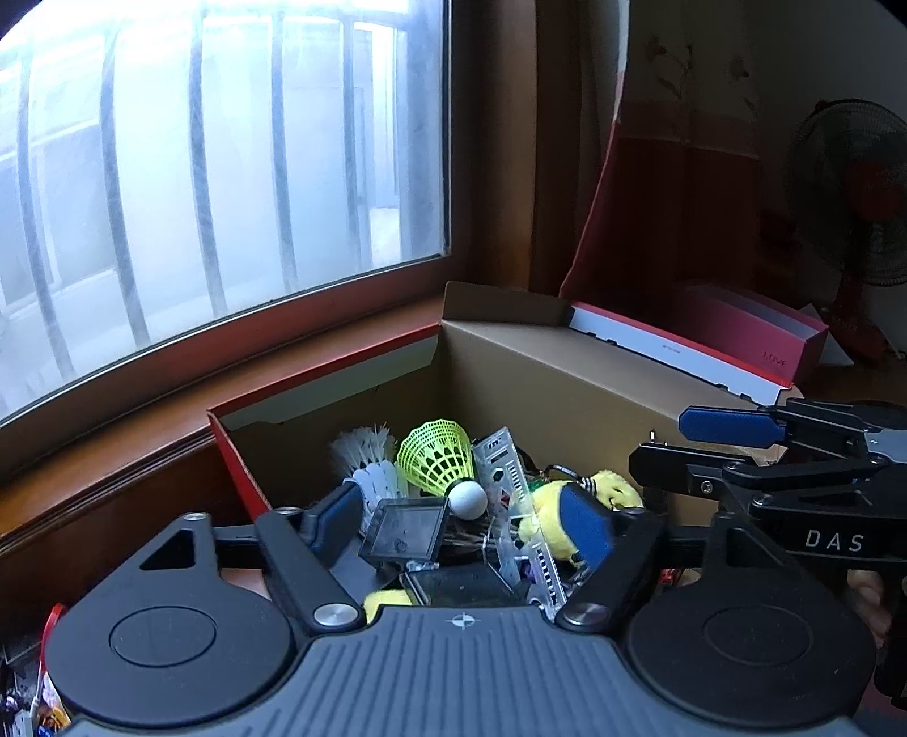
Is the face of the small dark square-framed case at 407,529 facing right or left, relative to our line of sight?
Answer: Left
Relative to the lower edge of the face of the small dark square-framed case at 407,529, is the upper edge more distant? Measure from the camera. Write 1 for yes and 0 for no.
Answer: 1
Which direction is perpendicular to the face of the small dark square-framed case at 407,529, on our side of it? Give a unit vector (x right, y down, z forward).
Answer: (-0.34, -0.78, -0.52)
